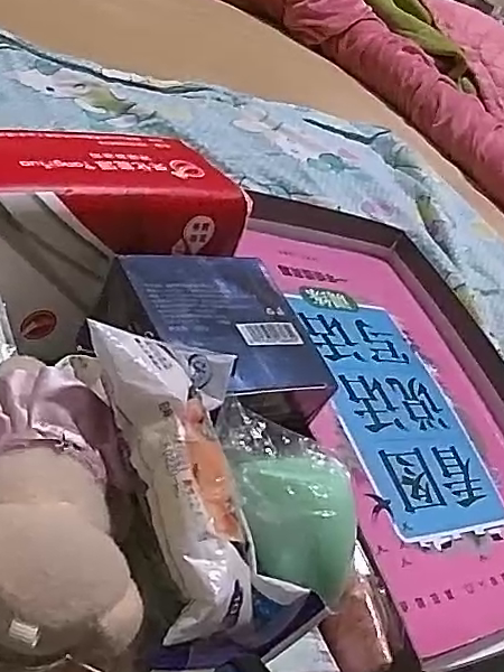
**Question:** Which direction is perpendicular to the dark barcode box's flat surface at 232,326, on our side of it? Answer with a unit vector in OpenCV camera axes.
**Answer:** (0.44, -0.67, -0.59)

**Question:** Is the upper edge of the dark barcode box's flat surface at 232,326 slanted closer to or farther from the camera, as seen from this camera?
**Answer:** farther

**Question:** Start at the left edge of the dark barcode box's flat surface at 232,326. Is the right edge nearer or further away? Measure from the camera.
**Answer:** further away

